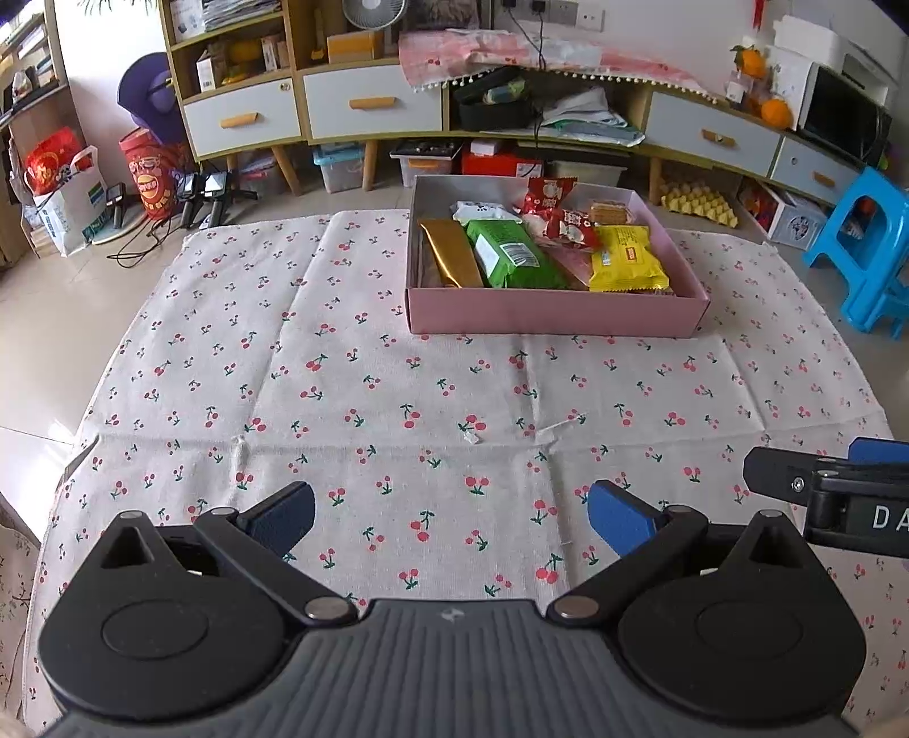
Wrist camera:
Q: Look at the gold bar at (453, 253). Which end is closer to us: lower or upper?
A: Lower.
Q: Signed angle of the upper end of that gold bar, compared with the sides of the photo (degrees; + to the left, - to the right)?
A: 25
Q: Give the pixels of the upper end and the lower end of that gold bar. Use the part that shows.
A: (434, 215) and (471, 293)
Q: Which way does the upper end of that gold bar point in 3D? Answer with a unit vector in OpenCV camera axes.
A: (-0.32, -0.84, 0.43)
